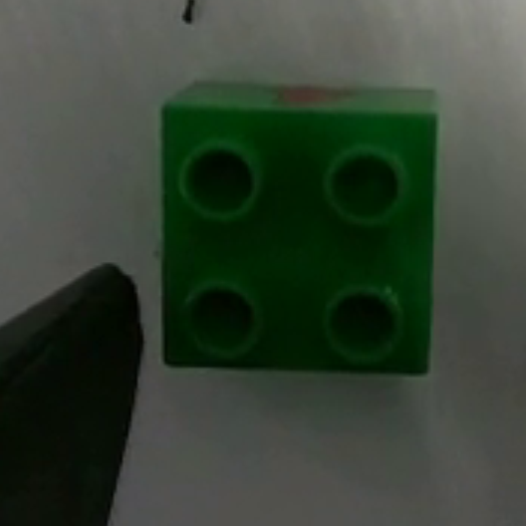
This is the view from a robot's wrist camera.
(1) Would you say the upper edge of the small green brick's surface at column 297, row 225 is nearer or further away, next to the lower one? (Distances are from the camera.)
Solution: nearer
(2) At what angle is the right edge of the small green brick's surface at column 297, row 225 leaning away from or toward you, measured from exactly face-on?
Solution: 7° toward
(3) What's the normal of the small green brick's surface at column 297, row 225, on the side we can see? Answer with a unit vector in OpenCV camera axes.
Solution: [-0.14, 0.30, -0.95]
